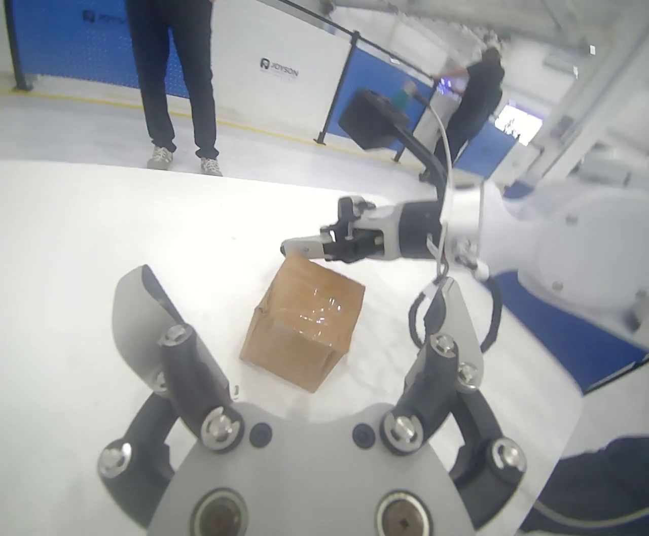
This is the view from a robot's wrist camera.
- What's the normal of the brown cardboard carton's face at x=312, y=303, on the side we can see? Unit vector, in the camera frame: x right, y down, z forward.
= [0.35, -0.62, -0.70]
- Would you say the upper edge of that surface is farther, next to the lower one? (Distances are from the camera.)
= yes
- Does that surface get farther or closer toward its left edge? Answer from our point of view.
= closer
